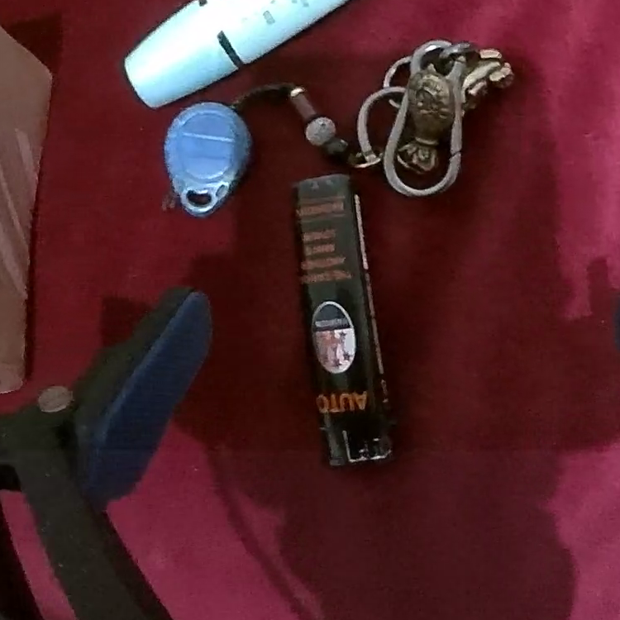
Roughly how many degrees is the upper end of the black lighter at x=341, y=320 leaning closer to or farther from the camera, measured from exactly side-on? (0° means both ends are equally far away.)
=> 1 degree farther from the camera
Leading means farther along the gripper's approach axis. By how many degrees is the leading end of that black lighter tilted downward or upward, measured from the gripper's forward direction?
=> 56 degrees upward
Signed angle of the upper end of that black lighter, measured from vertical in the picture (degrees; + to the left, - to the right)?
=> 8
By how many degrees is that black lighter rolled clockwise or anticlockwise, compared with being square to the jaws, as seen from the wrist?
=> 11 degrees anticlockwise
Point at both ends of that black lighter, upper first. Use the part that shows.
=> x=323, y=175 and x=364, y=463
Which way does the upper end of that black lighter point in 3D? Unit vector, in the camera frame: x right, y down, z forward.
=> [-0.12, -0.99, 0.05]
